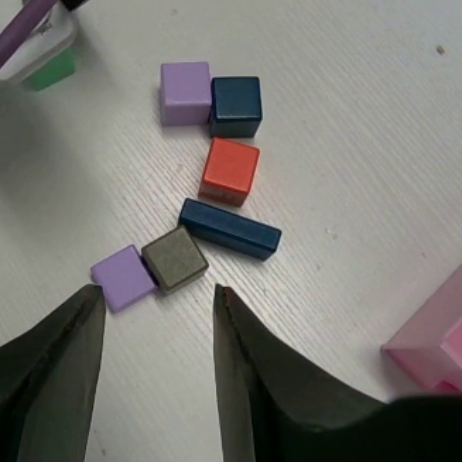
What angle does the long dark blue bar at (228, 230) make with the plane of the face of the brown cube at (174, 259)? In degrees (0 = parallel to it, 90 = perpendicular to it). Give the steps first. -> Ends: left (180, 212); right (277, 248)
Axis, right to left (right, down, forward): [-0.94, -0.35, -0.05]
Other normal: [0.12, -0.23, -0.97]
Result: 1°
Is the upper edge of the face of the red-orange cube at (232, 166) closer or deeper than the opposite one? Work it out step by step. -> Normal (right, down, forward): [0.11, -0.21, -0.97]
Result: deeper
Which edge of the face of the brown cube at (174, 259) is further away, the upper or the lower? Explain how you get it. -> Normal (right, down, forward): [0.12, -0.23, -0.97]
Result: upper
